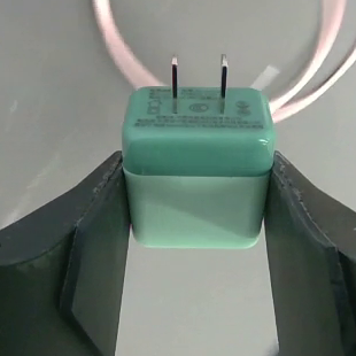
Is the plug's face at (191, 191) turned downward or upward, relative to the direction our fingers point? Upward.
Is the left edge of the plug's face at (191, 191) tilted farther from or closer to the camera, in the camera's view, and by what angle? 2 degrees farther from the camera.
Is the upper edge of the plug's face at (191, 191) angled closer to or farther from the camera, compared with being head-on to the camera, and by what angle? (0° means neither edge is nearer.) 45 degrees closer to the camera.
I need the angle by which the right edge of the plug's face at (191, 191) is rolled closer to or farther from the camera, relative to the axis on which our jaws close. 0 degrees.
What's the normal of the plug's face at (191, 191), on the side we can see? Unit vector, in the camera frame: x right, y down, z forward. x=-0.05, y=0.69, z=-0.73
